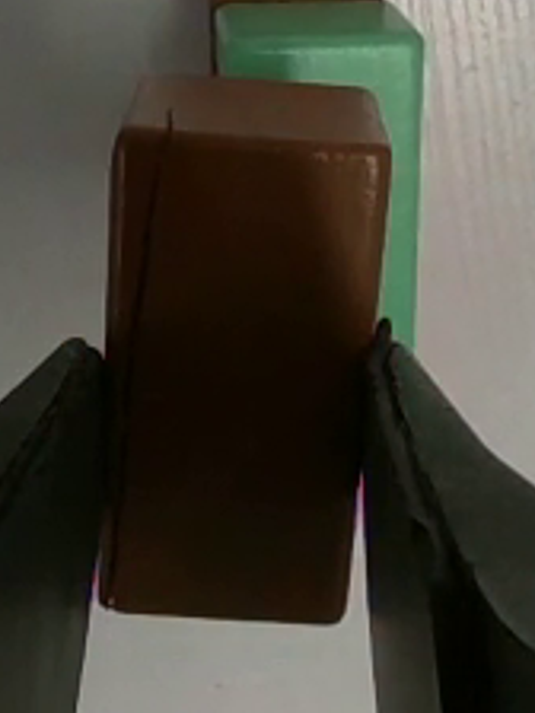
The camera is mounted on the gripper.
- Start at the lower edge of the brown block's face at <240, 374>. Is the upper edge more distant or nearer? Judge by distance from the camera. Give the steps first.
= Normal (right, down, forward): [-0.03, 0.42, -0.91]
Result: Nearer.
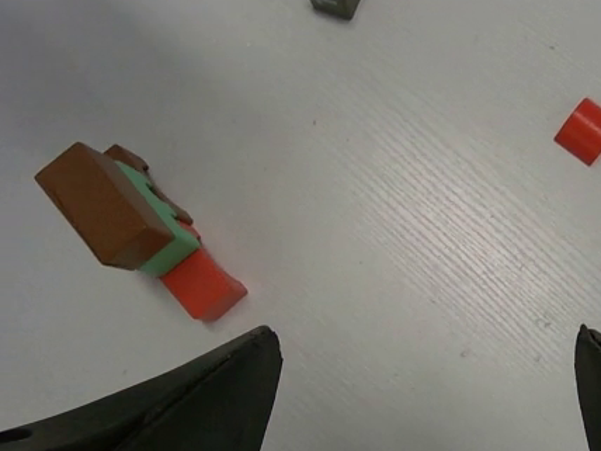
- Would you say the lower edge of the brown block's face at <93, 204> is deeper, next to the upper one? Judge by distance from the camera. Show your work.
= Normal (right, down, forward): [-0.21, -0.23, -0.95]
Result: No.
